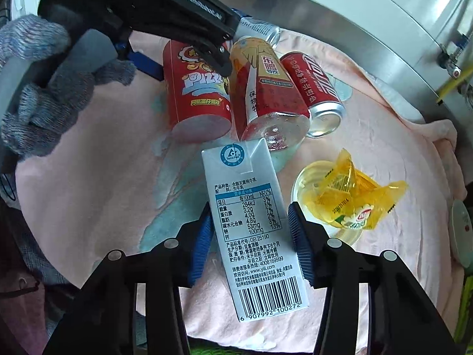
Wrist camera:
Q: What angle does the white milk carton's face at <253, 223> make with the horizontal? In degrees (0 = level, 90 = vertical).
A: 15 deg
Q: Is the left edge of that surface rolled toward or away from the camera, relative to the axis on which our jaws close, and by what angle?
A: 3 deg toward the camera
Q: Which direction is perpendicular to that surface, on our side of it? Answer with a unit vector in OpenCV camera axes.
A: [-0.02, -0.29, -0.96]
